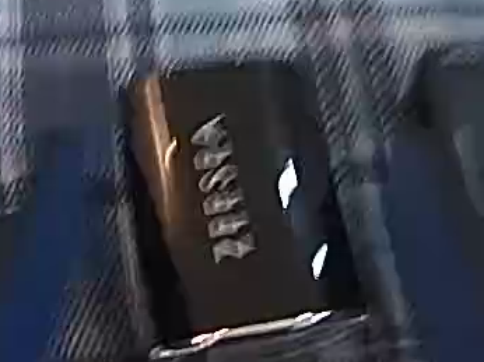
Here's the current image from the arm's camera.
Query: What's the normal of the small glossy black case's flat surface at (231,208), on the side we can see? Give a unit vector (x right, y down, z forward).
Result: [0.04, -0.34, -0.94]
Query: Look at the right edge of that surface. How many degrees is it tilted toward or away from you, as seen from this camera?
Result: away by 2 deg
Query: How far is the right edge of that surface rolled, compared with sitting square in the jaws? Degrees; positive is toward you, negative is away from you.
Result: -1
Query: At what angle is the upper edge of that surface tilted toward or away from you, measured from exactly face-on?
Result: away by 18 deg
